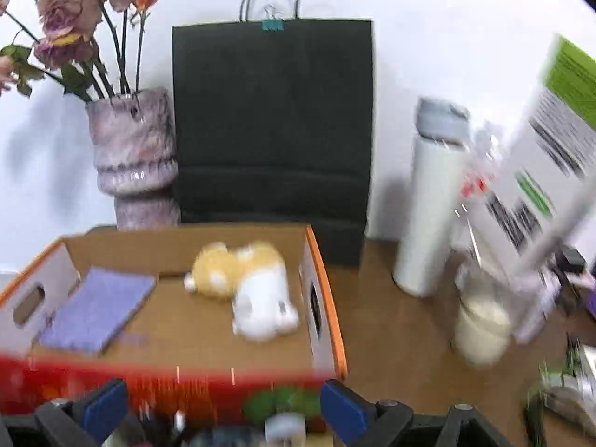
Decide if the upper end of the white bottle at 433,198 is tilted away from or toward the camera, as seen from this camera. Toward the camera.
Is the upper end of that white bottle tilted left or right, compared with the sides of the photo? Right.
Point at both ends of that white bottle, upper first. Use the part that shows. 444,100 and 411,294
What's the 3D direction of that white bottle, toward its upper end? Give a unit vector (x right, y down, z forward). x=0.05, y=-0.93, z=-0.37
